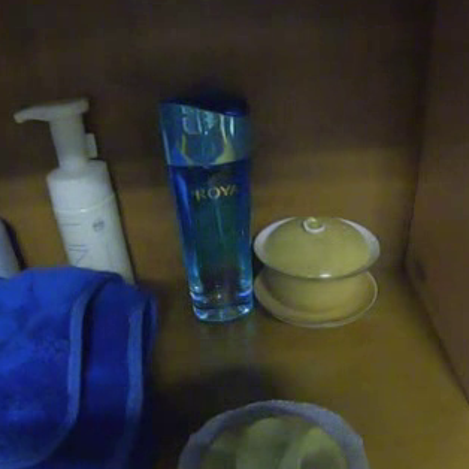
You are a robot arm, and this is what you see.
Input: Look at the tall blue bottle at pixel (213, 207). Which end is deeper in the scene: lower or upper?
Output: lower
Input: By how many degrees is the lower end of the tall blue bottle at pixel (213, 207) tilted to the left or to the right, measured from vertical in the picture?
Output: 4 degrees right
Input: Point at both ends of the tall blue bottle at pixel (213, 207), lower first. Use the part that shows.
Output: (222, 321) and (205, 94)
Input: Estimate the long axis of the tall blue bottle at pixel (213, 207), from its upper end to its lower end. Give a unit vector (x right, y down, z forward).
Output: x=0.04, y=0.85, z=0.52
